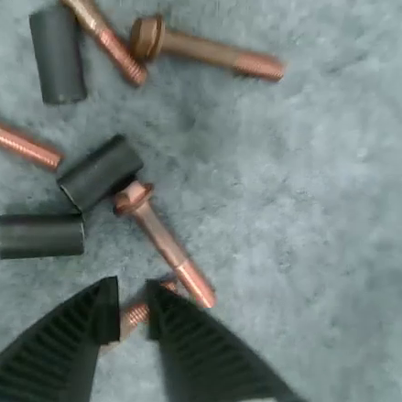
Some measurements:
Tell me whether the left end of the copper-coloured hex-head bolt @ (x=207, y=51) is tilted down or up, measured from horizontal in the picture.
up

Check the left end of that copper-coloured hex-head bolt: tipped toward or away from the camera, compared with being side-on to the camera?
toward the camera

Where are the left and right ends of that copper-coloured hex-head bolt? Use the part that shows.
(x=131, y=31) and (x=284, y=71)

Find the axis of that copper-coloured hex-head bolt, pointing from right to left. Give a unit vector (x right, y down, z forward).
x=-0.86, y=-0.09, z=-0.51

